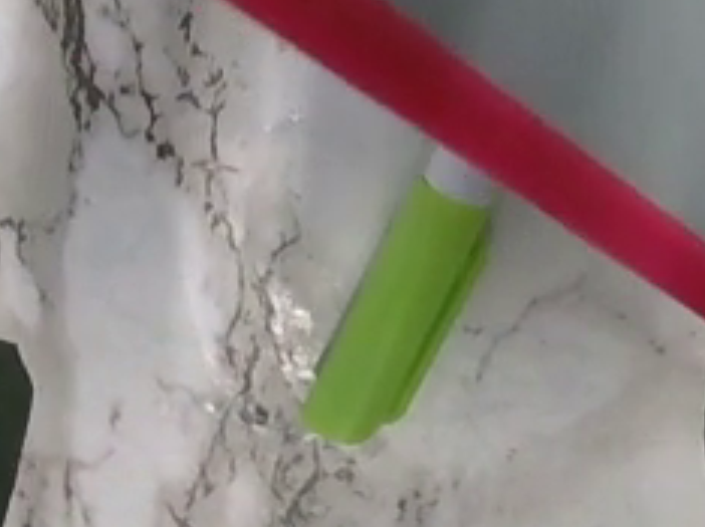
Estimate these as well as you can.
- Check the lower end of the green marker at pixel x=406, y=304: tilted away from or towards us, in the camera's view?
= away from us
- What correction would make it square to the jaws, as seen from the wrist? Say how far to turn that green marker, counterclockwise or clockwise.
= turn it counterclockwise by 26°
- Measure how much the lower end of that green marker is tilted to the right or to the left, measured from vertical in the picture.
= to the left by 25°
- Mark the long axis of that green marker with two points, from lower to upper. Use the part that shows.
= x=339, y=445 and x=472, y=164
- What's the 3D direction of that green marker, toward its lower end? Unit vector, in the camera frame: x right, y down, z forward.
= x=-0.37, y=0.84, z=0.39
